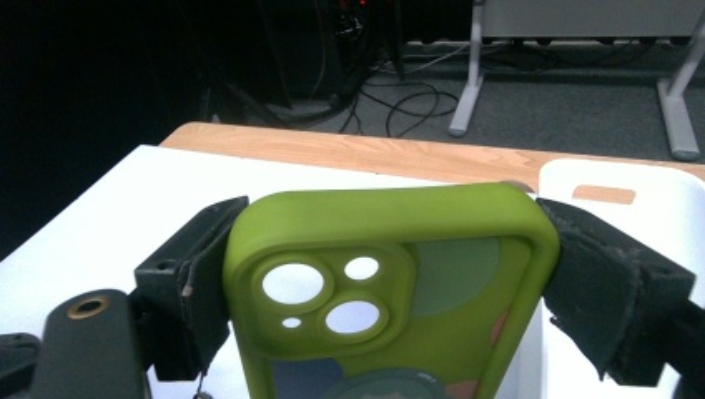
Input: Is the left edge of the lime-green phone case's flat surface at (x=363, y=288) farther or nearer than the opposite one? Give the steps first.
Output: Normal (right, down, forward): x=0.12, y=0.49, z=-0.86
Result: nearer
